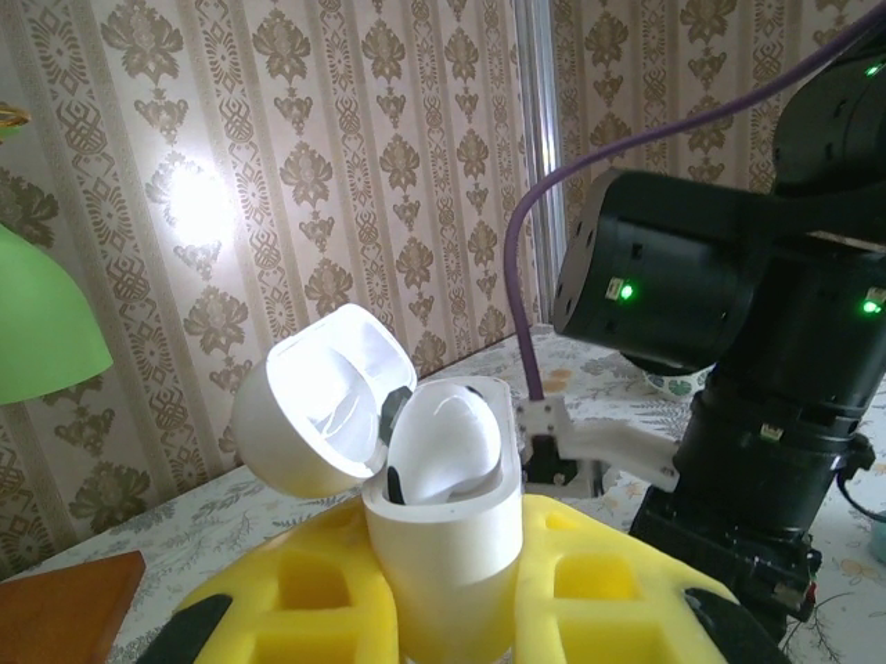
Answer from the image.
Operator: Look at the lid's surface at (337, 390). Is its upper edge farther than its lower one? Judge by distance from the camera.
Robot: Yes.
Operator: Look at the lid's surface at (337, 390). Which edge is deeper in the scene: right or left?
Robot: Right.
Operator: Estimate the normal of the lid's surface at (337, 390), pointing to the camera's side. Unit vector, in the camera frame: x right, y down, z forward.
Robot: (0.73, -0.39, -0.57)
